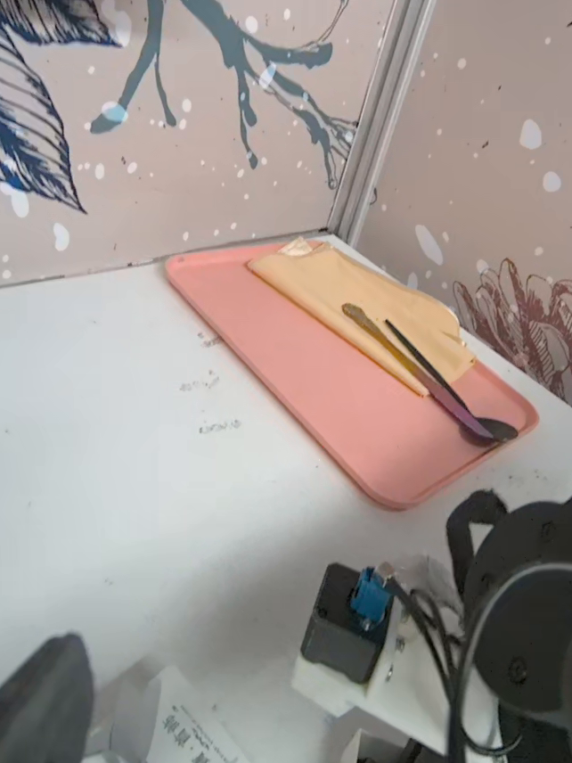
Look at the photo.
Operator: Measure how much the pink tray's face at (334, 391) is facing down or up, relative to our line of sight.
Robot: 54 degrees up
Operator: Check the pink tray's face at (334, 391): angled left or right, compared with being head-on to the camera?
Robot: Right
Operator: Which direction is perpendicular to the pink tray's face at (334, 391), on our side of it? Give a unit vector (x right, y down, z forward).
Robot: [0.27, -0.77, -0.58]
